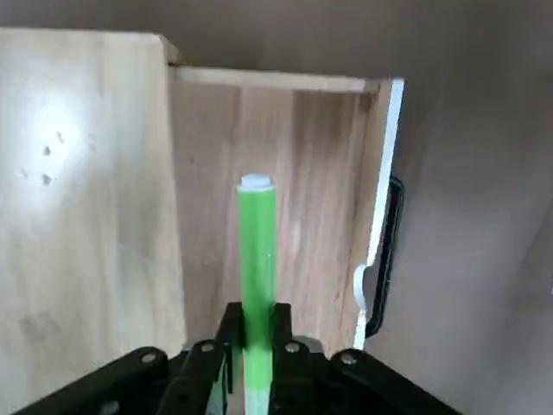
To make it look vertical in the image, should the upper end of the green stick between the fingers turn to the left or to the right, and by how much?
Turn it to the right by 1°

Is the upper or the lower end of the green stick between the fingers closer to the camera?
The upper end

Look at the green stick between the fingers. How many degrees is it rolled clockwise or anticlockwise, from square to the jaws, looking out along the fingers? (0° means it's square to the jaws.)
0°

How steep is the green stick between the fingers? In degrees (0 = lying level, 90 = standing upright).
7°

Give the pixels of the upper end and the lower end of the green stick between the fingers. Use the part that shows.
<254, 175> and <258, 414>

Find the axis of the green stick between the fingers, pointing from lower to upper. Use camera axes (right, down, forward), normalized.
[-0.01, -0.99, -0.11]

